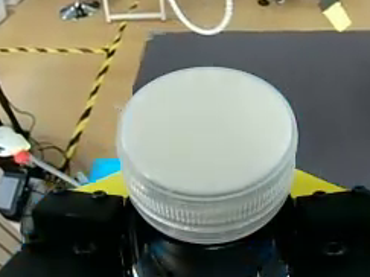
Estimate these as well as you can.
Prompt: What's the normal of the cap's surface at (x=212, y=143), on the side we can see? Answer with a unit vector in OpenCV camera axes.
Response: (-0.08, -0.56, -0.82)

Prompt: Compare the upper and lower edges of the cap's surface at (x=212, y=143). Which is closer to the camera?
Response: the lower edge

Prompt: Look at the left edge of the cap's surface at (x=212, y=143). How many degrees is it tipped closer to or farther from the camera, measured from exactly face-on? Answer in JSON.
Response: {"direction": "farther", "degrees": 1}

